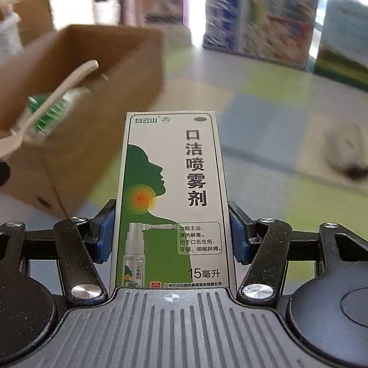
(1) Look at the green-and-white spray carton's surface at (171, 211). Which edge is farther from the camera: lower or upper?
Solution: The upper edge.
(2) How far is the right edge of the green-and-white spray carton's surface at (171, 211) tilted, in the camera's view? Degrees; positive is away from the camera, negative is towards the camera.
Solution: -3
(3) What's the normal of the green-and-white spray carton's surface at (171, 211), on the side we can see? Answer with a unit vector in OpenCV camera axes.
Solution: x=-0.01, y=-0.51, z=-0.86
